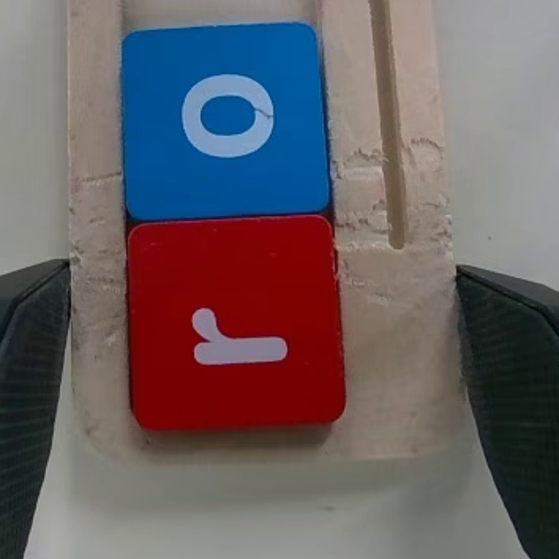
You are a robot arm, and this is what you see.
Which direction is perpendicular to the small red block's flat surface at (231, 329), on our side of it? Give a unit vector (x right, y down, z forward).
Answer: x=0.08, y=-0.07, z=-0.99
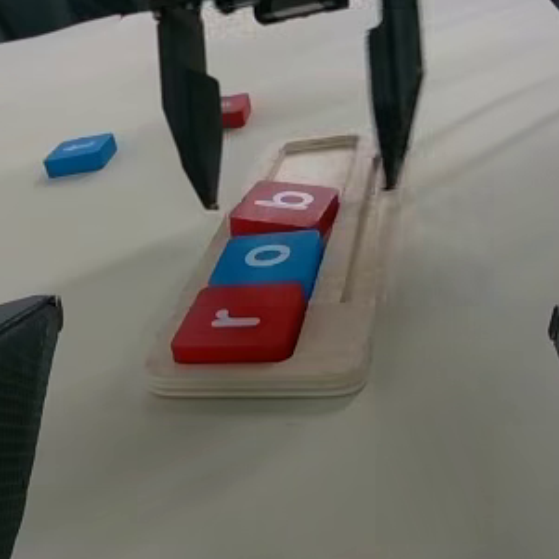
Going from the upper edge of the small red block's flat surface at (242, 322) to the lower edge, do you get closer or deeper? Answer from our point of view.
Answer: closer
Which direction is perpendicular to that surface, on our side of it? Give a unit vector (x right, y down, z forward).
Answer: x=-0.18, y=-0.83, z=-0.53
